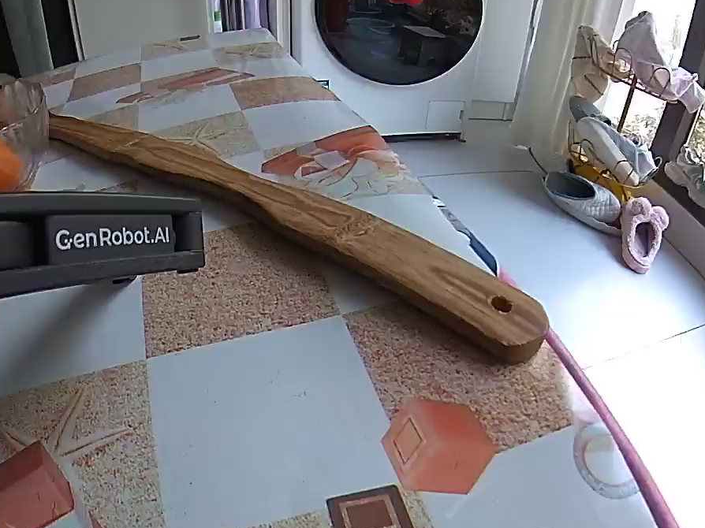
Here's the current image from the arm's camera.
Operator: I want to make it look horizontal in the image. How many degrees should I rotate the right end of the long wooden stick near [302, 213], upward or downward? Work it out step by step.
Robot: Ends: right [542, 342]; left [48, 120]
Result: Turn it up by 24 degrees
